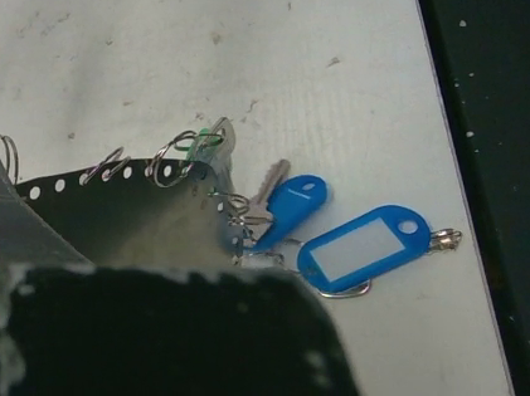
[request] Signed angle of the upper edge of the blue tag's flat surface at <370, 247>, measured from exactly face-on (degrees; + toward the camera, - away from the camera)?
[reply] -18
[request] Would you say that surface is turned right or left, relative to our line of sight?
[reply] Left
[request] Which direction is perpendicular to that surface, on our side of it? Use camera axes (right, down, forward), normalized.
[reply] [-0.33, -0.37, -0.87]
